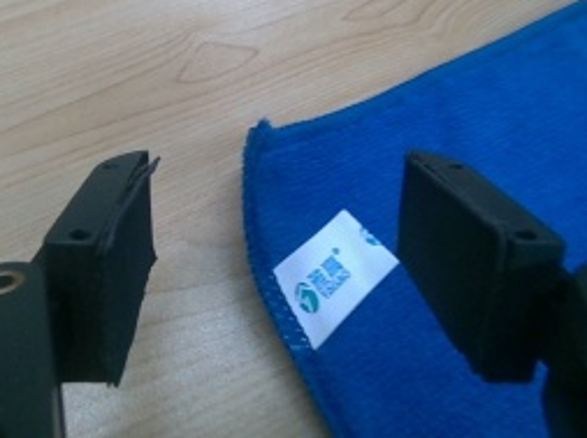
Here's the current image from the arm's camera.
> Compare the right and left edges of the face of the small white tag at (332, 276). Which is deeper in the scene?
right
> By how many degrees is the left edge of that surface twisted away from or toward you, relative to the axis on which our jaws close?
3° toward
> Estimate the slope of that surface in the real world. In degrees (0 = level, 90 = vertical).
1°
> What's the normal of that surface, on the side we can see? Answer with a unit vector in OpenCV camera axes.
x=0.17, y=-0.41, z=-0.90
